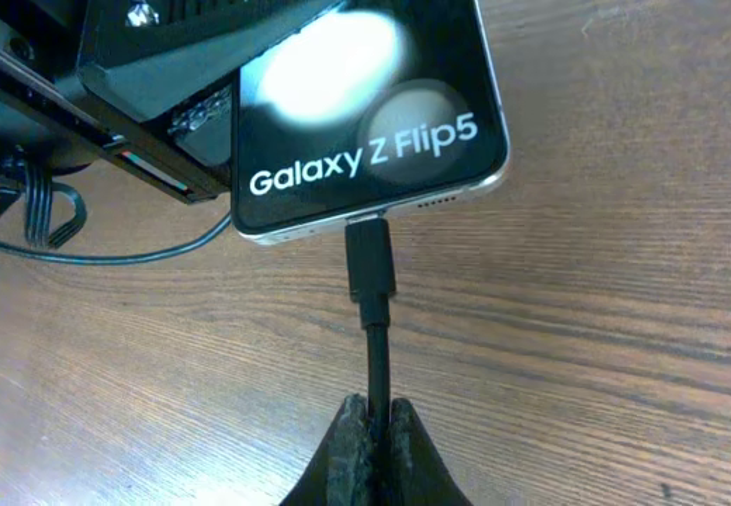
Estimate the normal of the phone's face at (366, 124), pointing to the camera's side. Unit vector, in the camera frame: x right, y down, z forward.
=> [-0.33, -0.22, -0.92]
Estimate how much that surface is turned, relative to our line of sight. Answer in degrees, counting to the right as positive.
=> -22
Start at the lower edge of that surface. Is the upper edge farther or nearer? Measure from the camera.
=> farther
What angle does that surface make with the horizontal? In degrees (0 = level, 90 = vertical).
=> 19 degrees
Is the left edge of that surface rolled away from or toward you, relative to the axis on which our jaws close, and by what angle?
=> 17 degrees away from me
